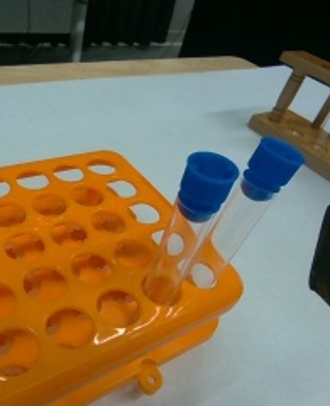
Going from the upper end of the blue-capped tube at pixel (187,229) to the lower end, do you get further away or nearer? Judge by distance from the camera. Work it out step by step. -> Ends: lower (155,302); upper (219,154)
Axis, upper to lower (right, down, forward): (-0.24, 0.70, 0.67)
Result: further away
